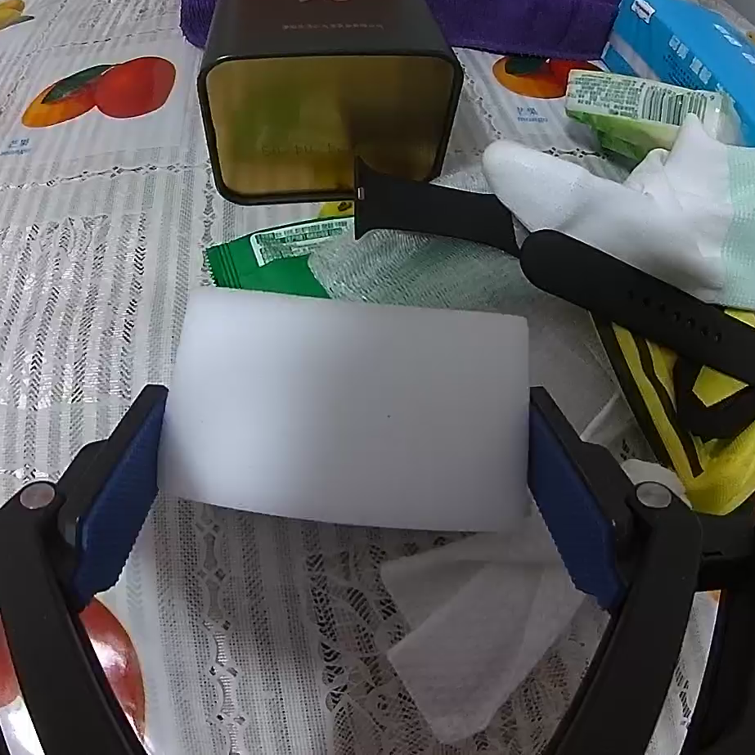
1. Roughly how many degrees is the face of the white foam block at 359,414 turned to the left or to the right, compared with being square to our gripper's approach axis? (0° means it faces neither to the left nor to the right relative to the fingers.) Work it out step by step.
Normal (right, down, forward): [0.11, -0.20, -0.97]
Fingers: [-0.07, -0.48, 0.87]
Result: To the right by 3 deg.
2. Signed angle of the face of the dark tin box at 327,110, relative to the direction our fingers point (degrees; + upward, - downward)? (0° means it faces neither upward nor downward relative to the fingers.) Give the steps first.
Normal (right, down, forward): [0.13, 0.92, -0.37]
Fingers: [-0.07, -0.48, 0.87]
Result: -39
